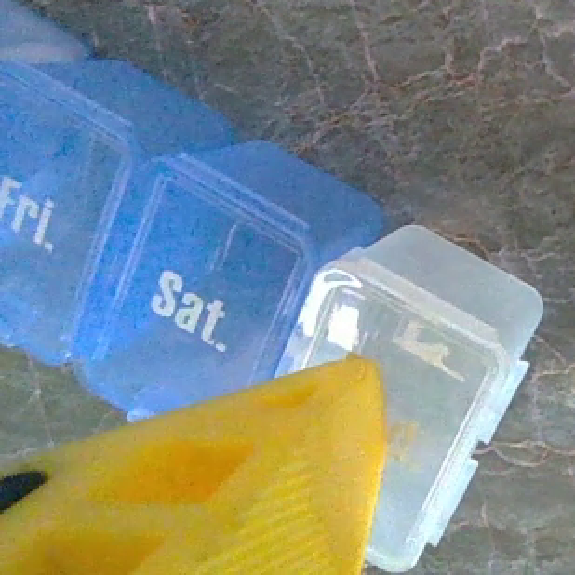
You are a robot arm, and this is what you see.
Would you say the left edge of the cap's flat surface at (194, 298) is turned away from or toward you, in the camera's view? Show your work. Normal (right, down, forward): x=-0.52, y=0.30, z=-0.80
Result: Away from me.
